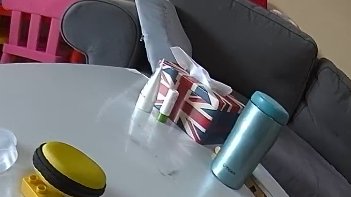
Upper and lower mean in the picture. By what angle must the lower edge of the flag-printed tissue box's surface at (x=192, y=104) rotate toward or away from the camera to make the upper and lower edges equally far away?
Turn it away from the camera by 2 degrees.
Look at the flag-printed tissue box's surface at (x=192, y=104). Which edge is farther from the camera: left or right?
Left.
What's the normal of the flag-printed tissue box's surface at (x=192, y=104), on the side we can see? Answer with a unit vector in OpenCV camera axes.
[-0.60, -0.02, -0.80]
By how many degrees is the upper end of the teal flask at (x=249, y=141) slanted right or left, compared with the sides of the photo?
Right by 32 degrees.
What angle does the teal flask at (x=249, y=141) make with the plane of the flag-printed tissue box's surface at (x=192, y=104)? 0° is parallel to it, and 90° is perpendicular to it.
0 degrees.
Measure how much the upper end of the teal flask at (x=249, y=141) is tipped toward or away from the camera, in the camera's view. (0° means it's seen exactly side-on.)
Toward by 16 degrees.
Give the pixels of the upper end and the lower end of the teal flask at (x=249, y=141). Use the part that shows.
(x=274, y=99) and (x=222, y=182)
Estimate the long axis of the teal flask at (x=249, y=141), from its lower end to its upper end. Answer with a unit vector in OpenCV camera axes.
[0.40, -0.87, -0.28]
